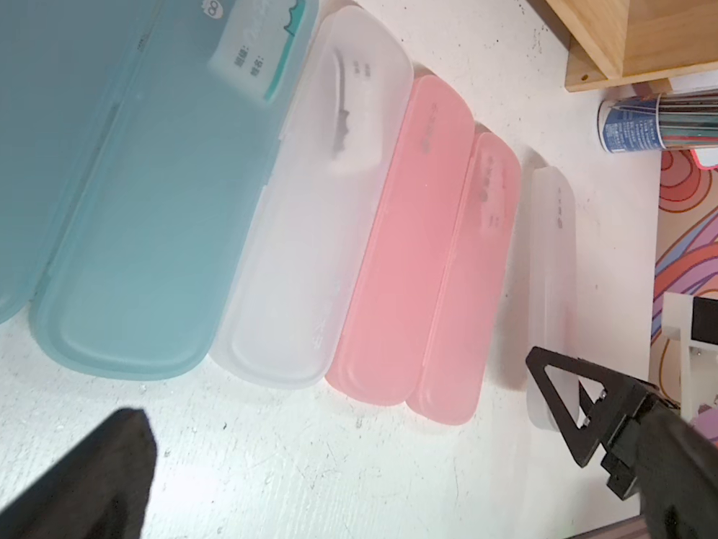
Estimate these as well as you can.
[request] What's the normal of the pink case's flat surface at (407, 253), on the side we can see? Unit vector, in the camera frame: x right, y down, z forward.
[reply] [0.63, 0.10, -0.77]
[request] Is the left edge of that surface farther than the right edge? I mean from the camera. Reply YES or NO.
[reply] NO
